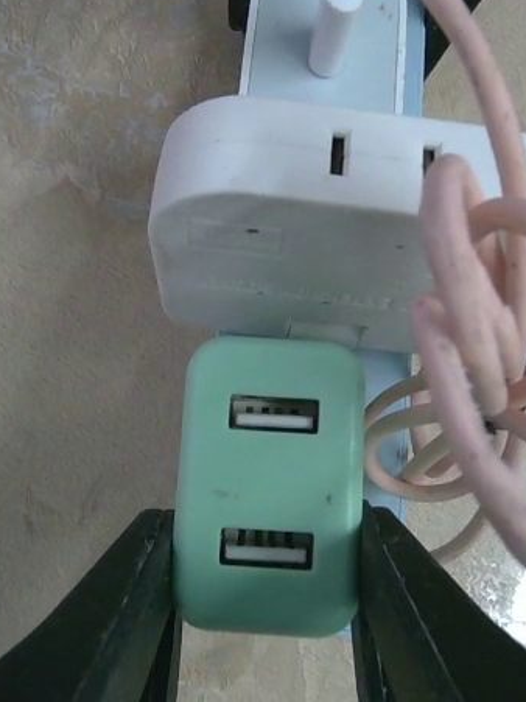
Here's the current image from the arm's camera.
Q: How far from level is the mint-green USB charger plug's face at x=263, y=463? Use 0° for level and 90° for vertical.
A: 3°
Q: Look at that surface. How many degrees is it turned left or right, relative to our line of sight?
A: right by 2°
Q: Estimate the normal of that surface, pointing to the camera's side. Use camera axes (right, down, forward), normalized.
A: [0.04, -0.24, -0.97]
